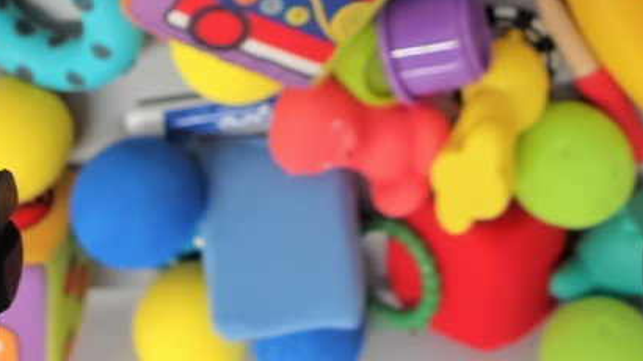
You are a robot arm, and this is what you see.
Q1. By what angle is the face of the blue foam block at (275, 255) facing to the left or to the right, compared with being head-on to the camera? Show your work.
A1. Normal (right, down, forward): x=-0.10, y=-0.13, z=-0.99
Result: left by 9°

